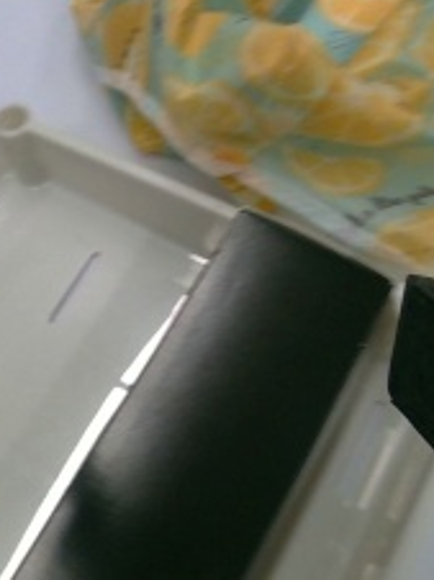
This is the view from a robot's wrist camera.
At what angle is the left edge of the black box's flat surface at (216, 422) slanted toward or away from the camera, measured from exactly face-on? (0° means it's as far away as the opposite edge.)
2° toward the camera
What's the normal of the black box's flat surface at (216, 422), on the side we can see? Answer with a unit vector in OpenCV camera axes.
[0.04, -0.35, -0.94]
